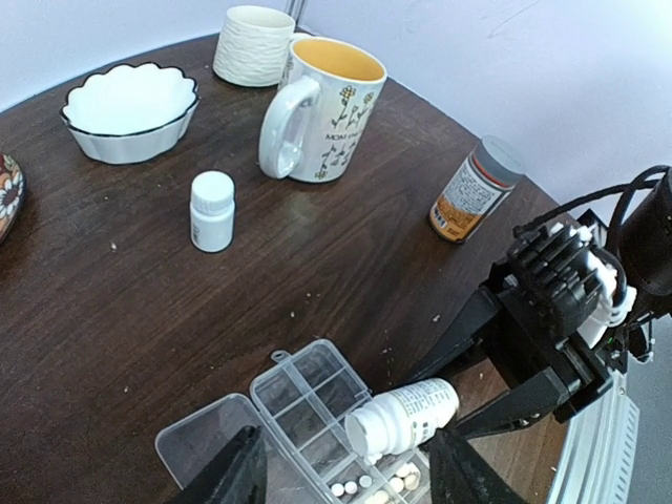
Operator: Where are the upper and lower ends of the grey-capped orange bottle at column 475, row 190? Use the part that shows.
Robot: column 509, row 145 and column 440, row 234
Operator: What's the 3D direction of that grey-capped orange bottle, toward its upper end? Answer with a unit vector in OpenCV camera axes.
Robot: x=0.30, y=-0.59, z=-0.75
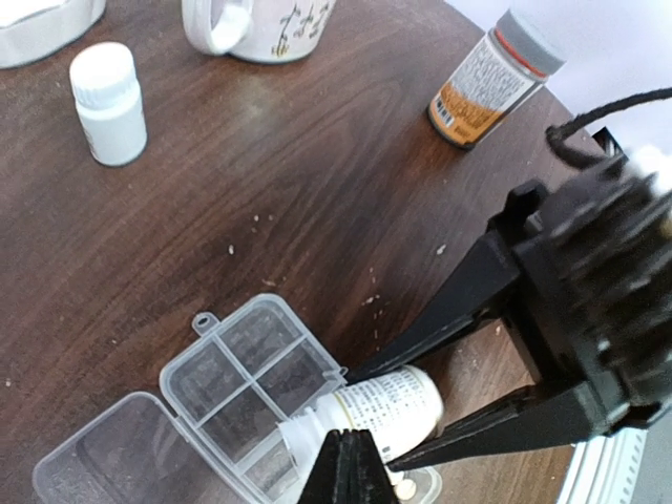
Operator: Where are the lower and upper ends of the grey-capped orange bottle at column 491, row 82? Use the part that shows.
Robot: column 442, row 134 and column 540, row 30
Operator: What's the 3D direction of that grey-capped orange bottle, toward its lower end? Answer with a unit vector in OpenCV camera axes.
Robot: x=-0.34, y=0.36, z=0.87
